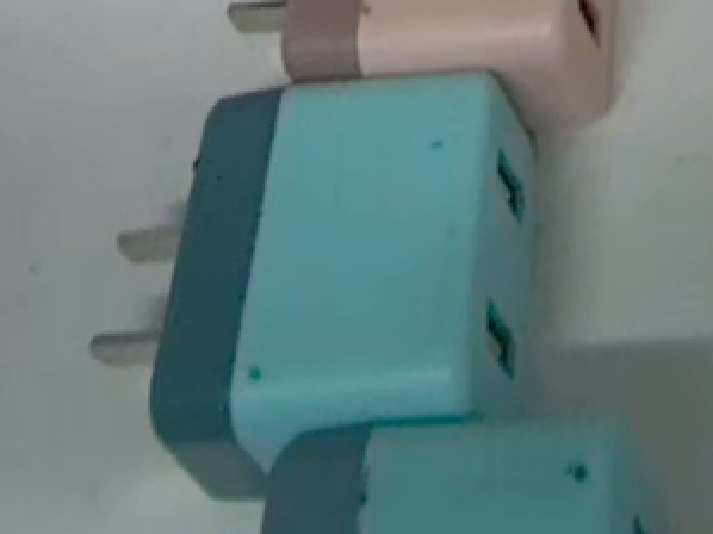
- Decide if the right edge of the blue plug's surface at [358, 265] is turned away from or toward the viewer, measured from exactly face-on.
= toward
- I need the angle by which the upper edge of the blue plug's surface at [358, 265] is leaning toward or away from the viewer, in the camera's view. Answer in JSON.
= {"direction": "away", "degrees": 25}
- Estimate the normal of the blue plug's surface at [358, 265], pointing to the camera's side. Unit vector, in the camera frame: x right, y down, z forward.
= (-0.31, -0.40, -0.86)
